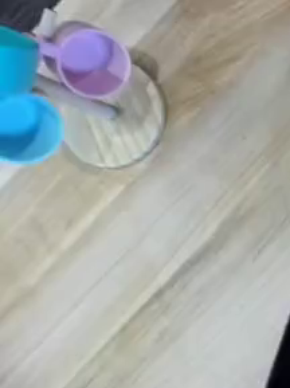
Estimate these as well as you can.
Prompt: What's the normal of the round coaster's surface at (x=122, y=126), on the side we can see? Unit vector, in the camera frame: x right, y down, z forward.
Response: [-0.55, -0.09, -0.83]

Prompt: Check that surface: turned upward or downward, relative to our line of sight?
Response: up

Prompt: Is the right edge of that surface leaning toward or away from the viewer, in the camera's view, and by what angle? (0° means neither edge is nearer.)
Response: 36° toward

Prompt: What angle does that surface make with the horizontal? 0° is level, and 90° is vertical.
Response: 2°

